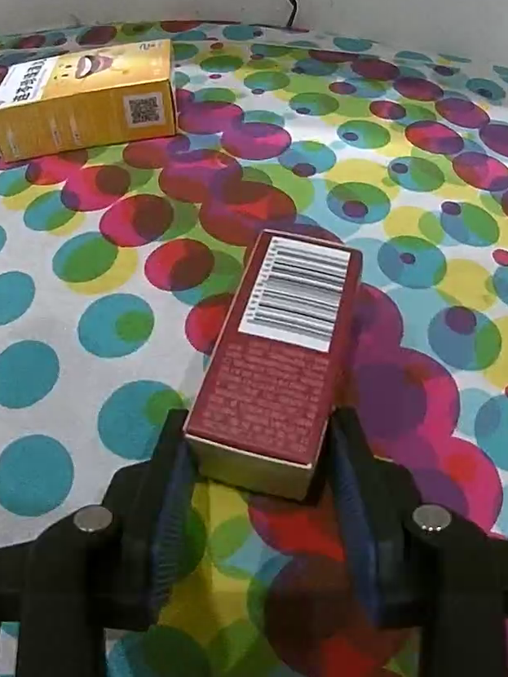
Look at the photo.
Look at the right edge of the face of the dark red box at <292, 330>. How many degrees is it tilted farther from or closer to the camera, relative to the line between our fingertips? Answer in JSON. {"direction": "farther", "degrees": 1}
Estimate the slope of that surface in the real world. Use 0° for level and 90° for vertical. 4 degrees
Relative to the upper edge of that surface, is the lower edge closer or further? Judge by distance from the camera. closer
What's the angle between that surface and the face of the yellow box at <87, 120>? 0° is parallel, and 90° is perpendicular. 84 degrees
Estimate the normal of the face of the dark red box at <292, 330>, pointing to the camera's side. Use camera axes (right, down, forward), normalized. (0.01, -0.50, -0.86)
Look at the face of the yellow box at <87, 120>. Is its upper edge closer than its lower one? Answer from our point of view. yes
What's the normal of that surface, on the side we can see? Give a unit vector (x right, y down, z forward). (0.15, 0.80, -0.58)
